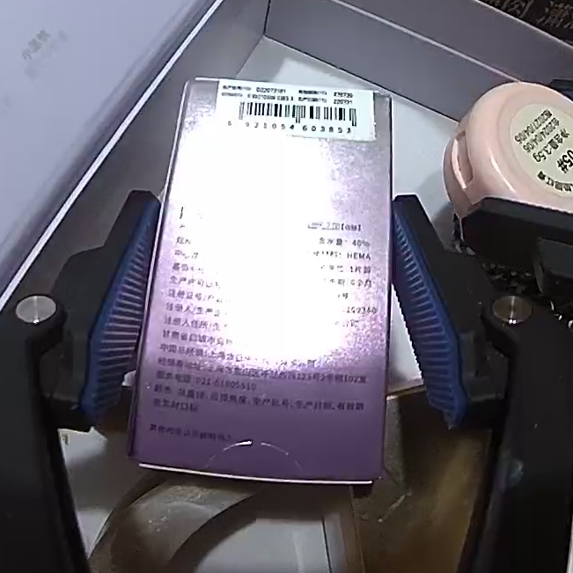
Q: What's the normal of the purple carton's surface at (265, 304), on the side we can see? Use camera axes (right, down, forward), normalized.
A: [0.06, -0.18, -0.98]
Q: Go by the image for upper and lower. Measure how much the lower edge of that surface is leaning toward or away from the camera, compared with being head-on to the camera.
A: Toward by 8°
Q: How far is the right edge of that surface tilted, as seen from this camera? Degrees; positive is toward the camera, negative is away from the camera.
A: -1
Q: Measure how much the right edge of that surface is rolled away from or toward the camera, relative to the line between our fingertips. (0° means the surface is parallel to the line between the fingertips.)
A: Away by 1°
